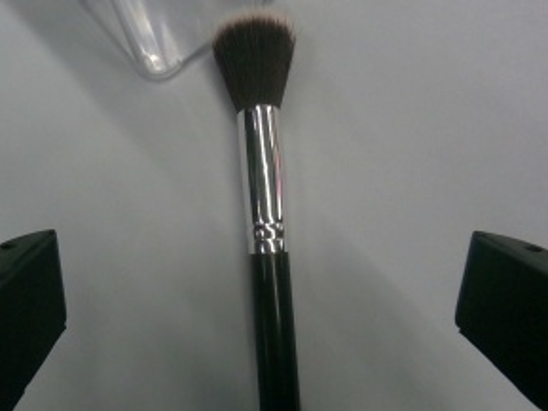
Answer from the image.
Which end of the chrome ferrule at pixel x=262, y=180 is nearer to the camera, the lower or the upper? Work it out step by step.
Ends: upper x=255, y=105; lower x=270, y=253
Axis, lower to upper (right, down, forward): [-0.10, -0.98, 0.15]
Result: lower

